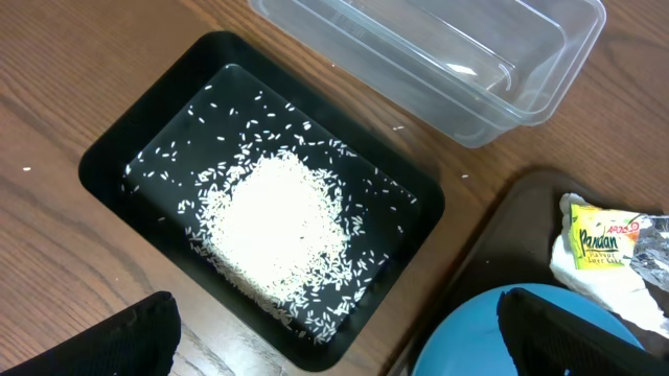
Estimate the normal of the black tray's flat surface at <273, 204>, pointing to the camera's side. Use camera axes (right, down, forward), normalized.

(0.04, -0.21, -0.98)

